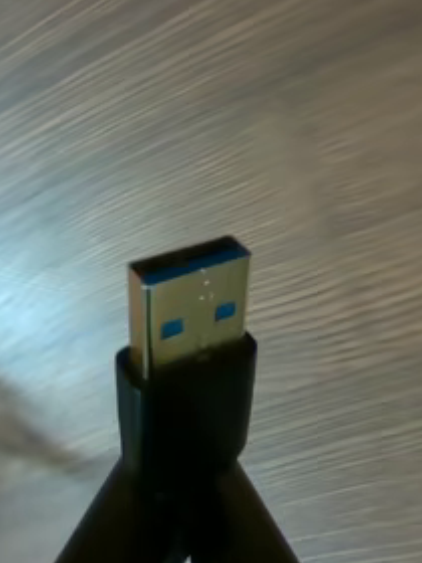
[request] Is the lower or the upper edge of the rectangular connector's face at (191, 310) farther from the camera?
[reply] Lower
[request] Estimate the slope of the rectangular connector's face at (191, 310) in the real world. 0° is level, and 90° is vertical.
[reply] 52 degrees
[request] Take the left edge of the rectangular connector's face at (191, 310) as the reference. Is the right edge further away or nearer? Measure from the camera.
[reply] Further away
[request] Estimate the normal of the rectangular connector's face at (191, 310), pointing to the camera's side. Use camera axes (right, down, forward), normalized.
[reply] x=0.50, y=0.49, z=-0.71
